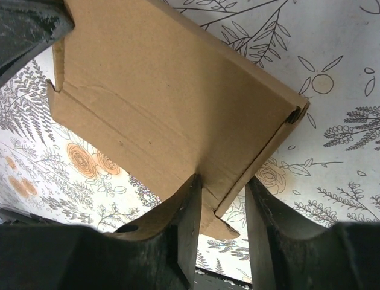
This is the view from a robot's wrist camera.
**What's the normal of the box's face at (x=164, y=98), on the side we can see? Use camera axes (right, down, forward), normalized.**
[-0.54, 0.45, -0.71]

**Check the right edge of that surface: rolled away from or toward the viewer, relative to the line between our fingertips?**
toward

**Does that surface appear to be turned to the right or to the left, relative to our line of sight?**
left

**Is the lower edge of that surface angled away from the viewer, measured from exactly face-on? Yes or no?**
yes

